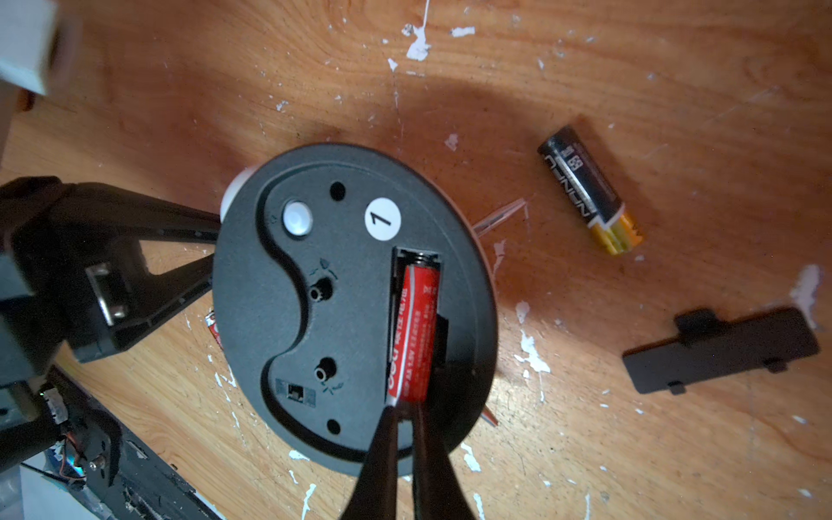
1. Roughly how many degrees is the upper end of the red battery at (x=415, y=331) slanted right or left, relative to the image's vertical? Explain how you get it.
Ends: upper (x=422, y=263); lower (x=407, y=406)
Result: 6° right.
